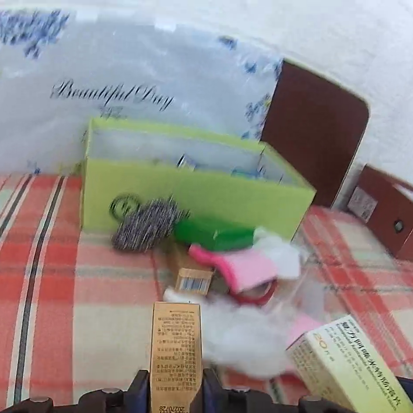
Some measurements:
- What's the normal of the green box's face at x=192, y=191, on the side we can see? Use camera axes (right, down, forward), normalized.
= x=0.25, y=0.54, z=-0.80
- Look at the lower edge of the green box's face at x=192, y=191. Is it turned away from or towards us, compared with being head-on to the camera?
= away from us
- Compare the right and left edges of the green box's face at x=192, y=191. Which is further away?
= the right edge
